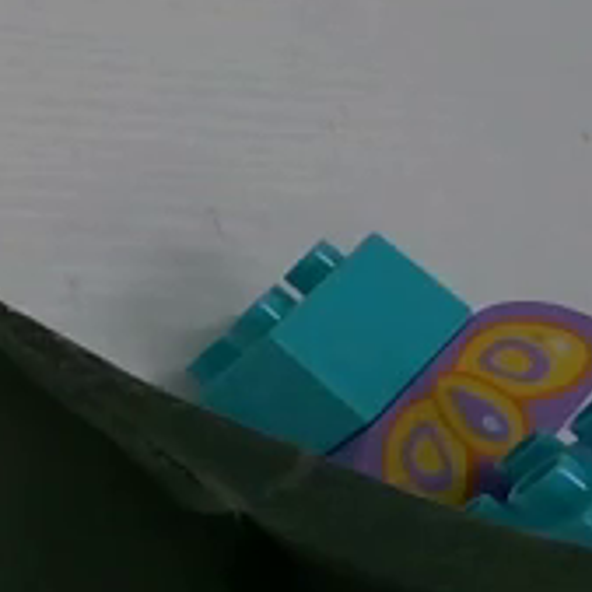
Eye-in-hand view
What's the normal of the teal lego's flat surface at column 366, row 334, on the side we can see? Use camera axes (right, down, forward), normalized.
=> (0.30, -0.47, -0.83)
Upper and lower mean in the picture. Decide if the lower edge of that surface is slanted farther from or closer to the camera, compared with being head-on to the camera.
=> Closer
